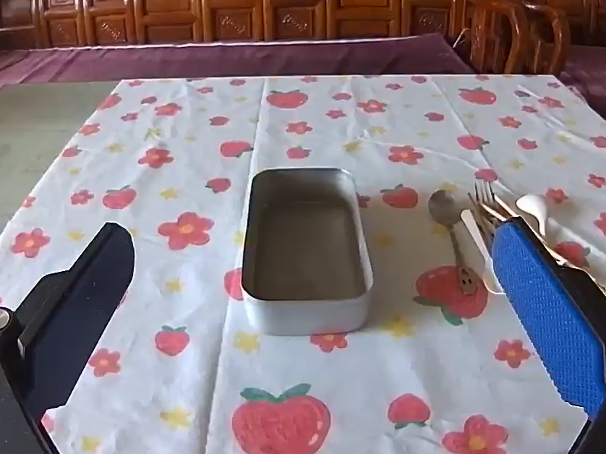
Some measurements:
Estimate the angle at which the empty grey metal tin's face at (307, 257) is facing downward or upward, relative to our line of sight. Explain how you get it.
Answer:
Normal (right, down, forward): [-0.01, -0.74, -0.67]
Result: up by 44 deg
